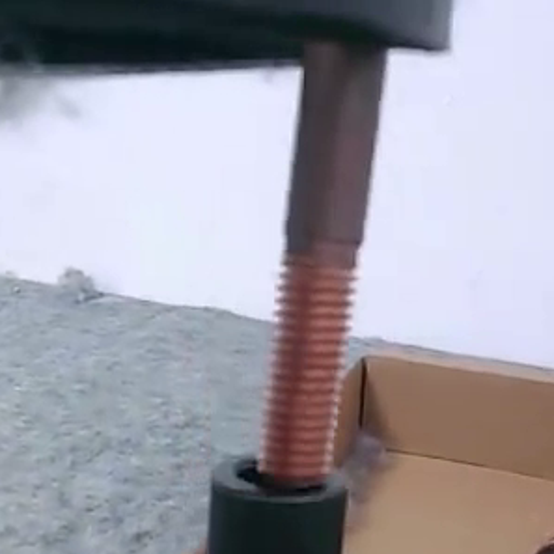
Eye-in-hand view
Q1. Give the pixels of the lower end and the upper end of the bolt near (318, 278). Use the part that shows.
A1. (291, 489) and (348, 44)

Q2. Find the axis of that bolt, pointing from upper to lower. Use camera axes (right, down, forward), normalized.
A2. (-0.12, 0.99, 0.07)

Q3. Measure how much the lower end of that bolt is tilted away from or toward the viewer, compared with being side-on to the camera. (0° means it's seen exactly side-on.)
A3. Away from the viewer by 4°.

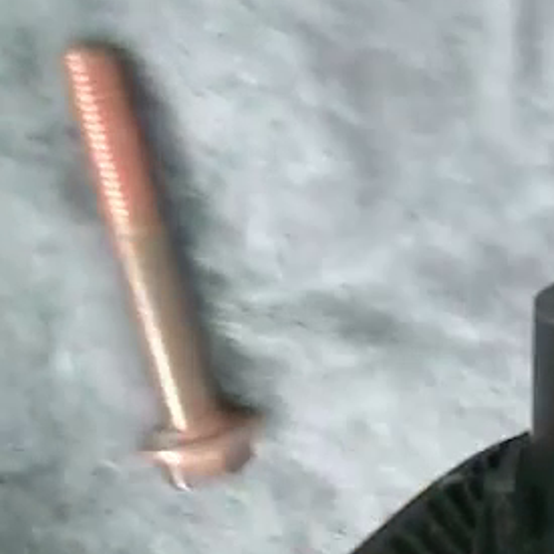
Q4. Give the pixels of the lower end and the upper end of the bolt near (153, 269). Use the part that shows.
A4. (215, 478) and (87, 43)

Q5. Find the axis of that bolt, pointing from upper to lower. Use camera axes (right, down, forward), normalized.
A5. (0.20, 0.94, 0.28)

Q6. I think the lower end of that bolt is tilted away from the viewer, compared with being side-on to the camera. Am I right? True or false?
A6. True.

